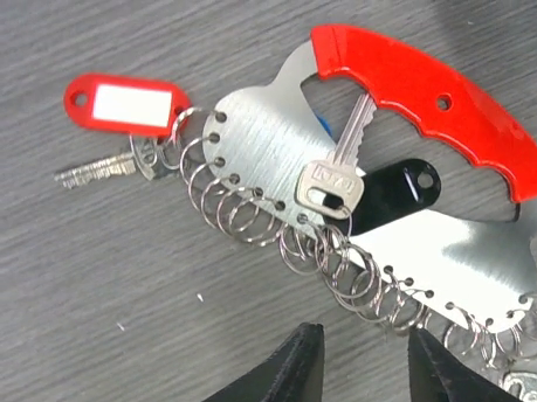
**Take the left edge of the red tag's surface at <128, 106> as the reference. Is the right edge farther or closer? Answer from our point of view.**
Closer.

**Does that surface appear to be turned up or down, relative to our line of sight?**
Up.

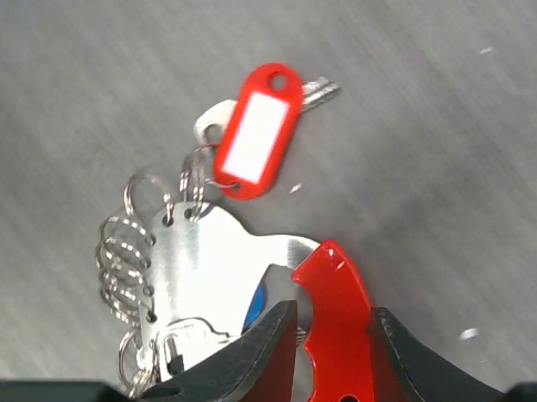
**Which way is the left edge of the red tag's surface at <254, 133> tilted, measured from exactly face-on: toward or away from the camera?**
Away from the camera.

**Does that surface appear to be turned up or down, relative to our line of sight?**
Up.

